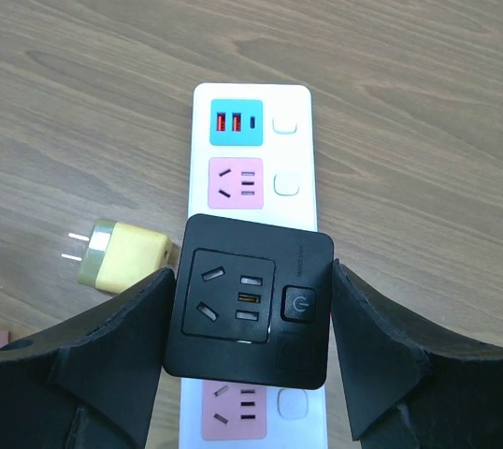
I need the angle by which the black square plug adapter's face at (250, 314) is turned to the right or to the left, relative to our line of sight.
right by 8 deg
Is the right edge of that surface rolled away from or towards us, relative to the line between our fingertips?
away
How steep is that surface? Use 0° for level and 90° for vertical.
7 deg
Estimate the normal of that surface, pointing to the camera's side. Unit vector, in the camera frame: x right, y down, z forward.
x=0.15, y=-0.25, z=-0.96
